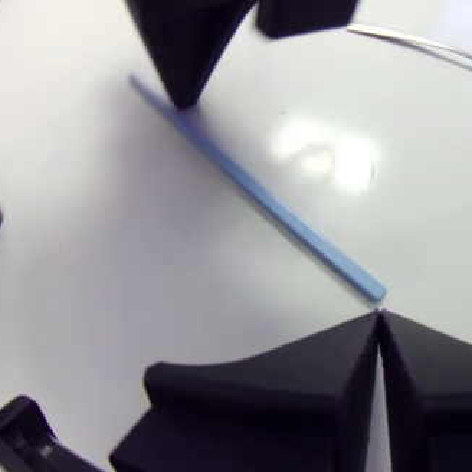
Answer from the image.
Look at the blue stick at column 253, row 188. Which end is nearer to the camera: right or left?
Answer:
Right.
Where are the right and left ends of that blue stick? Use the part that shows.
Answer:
column 383, row 296 and column 131, row 75
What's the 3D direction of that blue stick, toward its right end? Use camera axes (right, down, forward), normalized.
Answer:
x=0.70, y=0.63, z=-0.34
